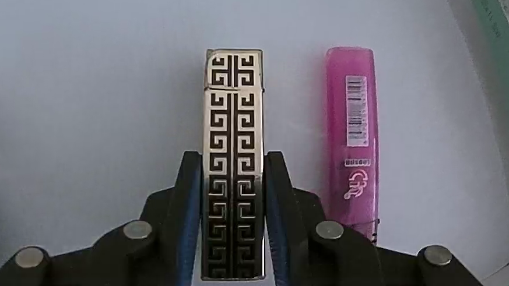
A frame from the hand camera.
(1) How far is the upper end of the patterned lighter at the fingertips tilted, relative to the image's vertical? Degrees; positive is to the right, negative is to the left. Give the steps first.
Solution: Ends: upper (234, 49); lower (230, 280)
Result: 1
